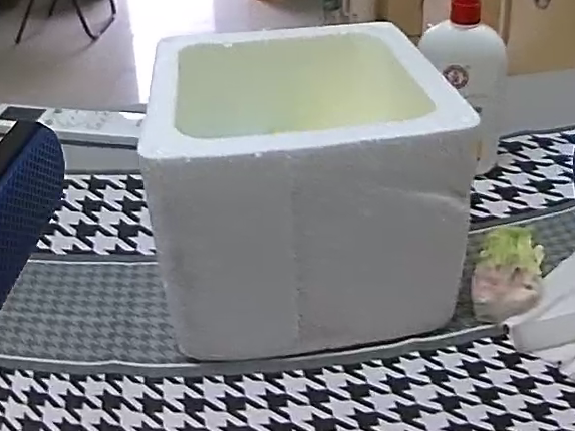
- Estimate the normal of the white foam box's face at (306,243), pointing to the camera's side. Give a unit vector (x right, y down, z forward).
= (0.16, 0.60, -0.79)
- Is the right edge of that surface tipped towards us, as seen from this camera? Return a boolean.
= false
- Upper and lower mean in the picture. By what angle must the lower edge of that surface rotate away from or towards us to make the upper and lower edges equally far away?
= turn it towards us by 40 deg
